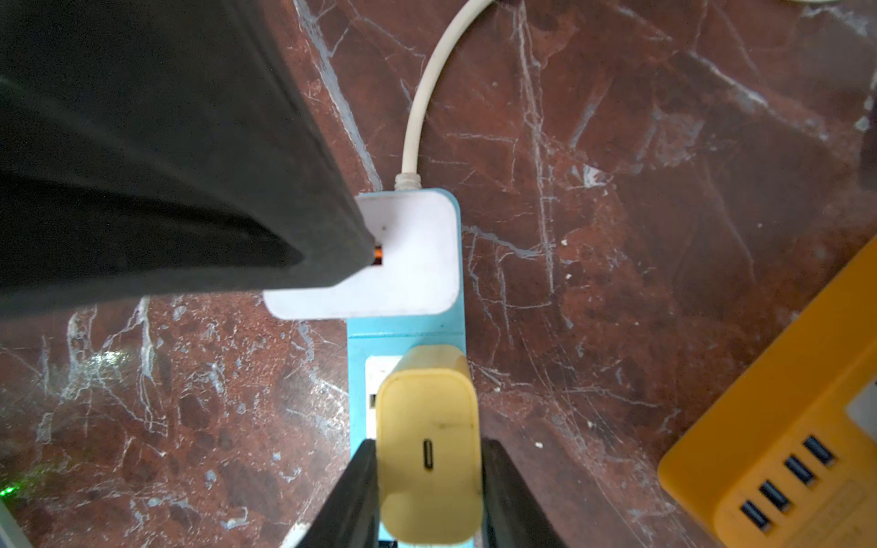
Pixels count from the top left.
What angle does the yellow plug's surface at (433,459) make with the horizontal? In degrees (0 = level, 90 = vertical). 7 deg.
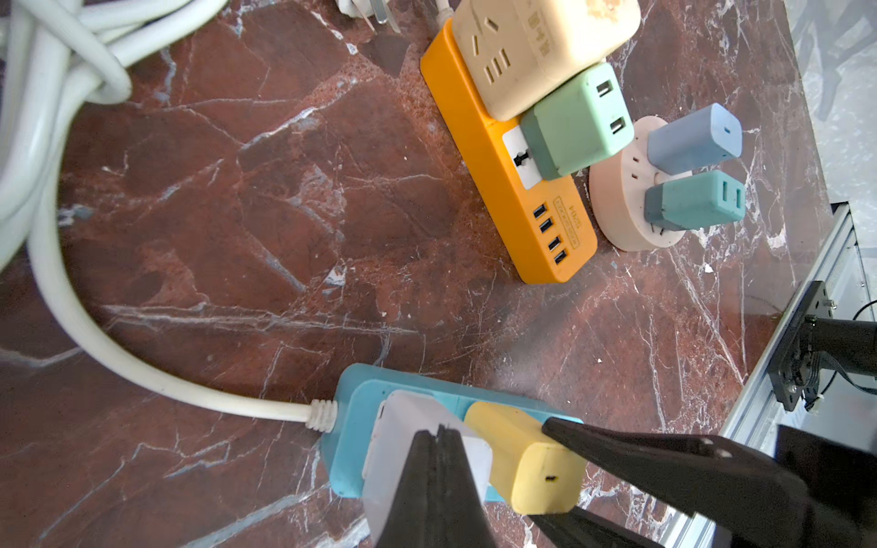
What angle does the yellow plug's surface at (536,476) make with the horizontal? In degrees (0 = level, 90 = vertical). 7 deg.
